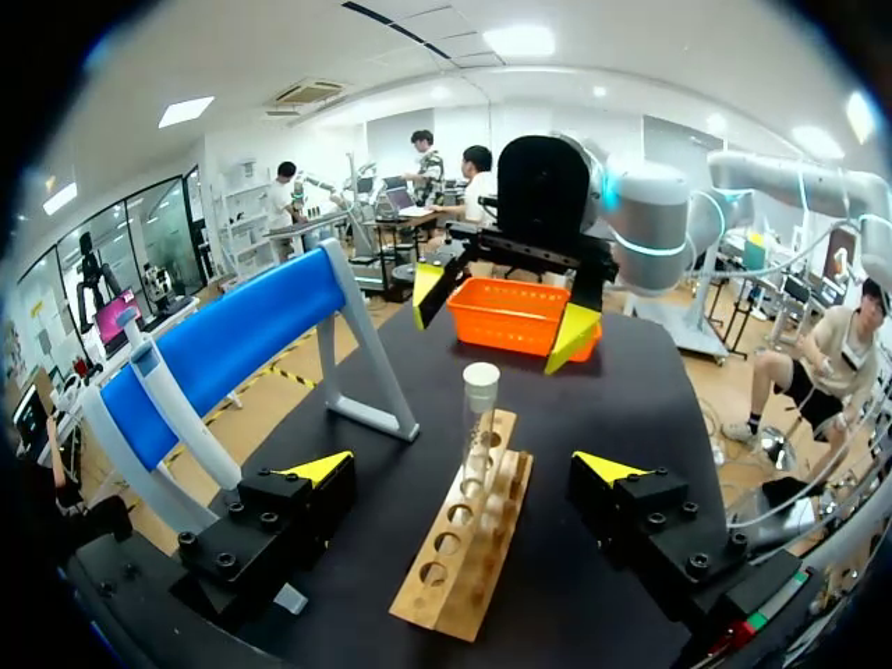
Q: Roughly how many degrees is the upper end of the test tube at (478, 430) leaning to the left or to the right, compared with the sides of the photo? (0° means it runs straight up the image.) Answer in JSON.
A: {"direction": "right", "degrees": 4}
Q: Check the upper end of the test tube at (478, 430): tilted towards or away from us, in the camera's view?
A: Towards.
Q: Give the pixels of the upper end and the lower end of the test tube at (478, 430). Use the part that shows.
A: (482, 362) and (473, 498)
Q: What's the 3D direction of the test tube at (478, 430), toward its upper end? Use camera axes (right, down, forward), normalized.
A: [-0.03, -0.85, -0.52]
